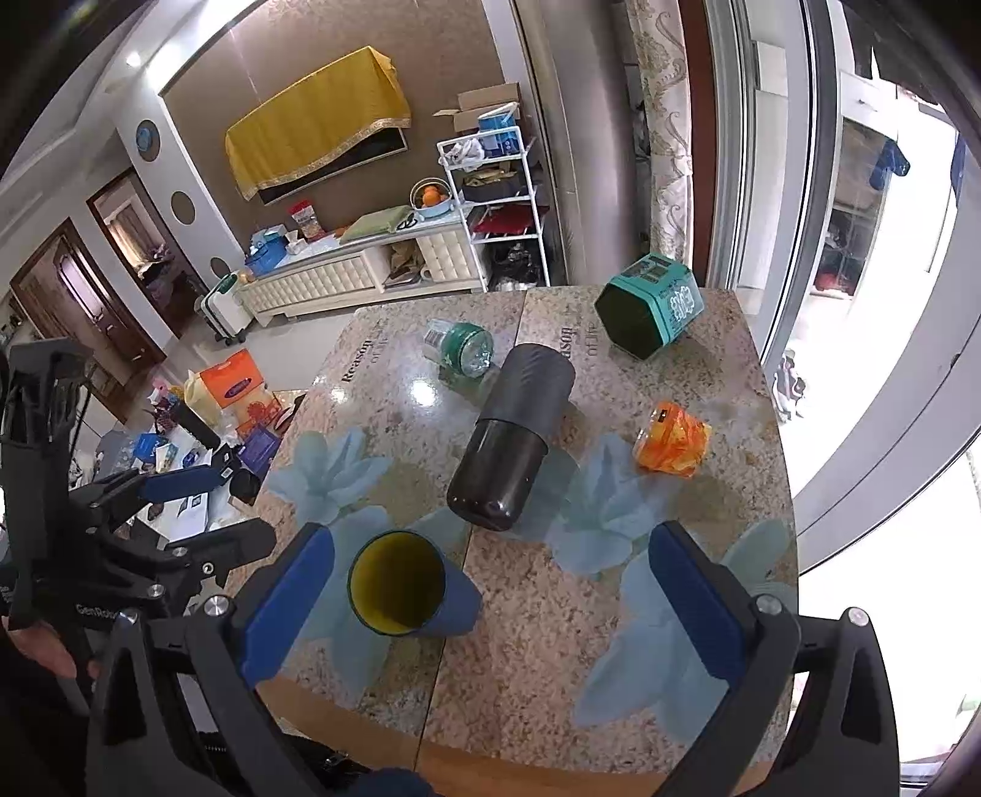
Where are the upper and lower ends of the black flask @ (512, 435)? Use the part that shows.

(548, 347) and (475, 524)

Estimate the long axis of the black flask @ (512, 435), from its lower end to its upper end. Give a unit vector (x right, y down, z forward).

[0.38, -0.83, 0.40]

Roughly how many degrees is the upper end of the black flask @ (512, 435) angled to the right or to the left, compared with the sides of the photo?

22° right

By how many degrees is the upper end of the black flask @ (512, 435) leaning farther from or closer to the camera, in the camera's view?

21° farther

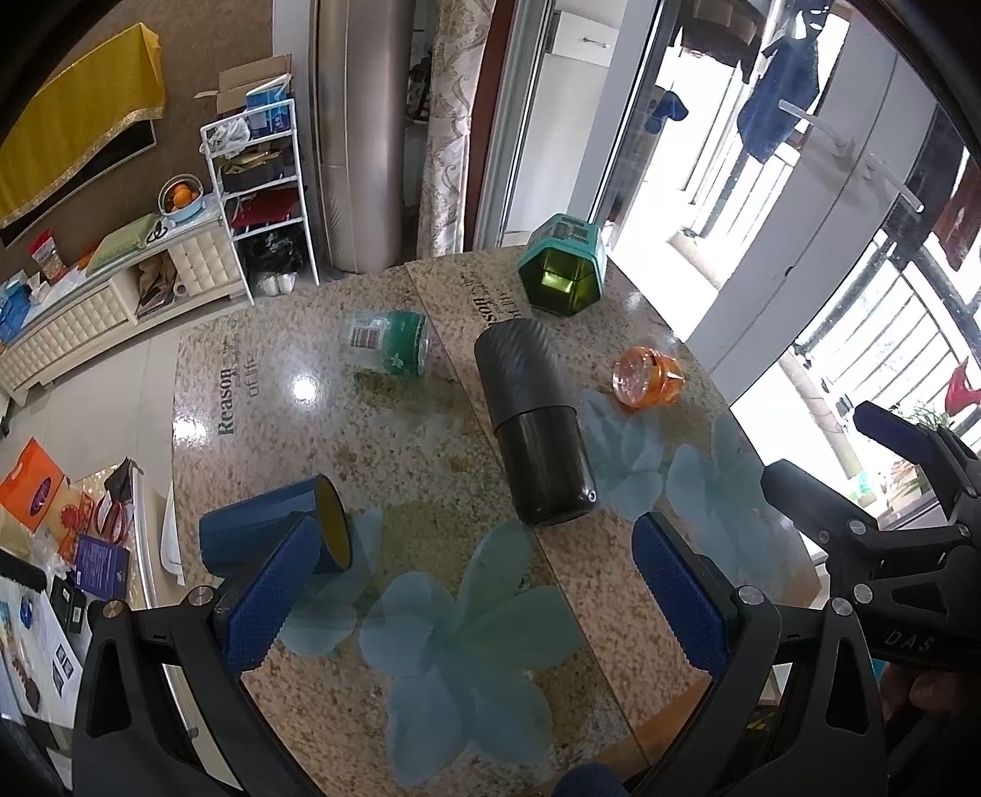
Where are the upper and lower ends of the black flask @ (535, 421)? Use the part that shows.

(513, 319) and (555, 523)

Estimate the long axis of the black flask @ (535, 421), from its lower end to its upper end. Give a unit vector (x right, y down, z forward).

[-0.15, -0.91, 0.39]

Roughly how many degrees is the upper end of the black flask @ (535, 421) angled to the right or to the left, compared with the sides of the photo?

12° left

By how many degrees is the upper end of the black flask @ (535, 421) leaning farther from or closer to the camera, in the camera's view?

20° farther

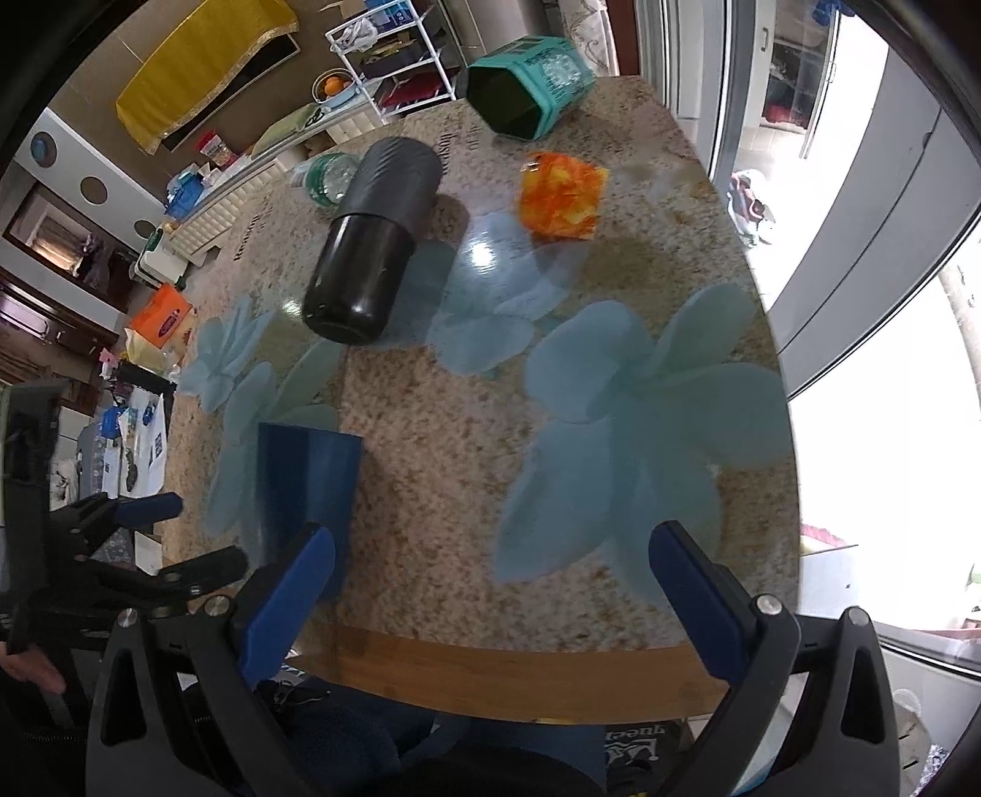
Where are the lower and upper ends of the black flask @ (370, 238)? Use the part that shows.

(336, 341) and (414, 139)

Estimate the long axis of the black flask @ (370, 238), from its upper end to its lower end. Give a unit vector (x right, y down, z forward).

[-0.21, 0.97, -0.12]

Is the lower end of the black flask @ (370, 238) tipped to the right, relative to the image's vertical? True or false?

false

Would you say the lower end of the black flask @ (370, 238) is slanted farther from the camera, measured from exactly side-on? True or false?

false

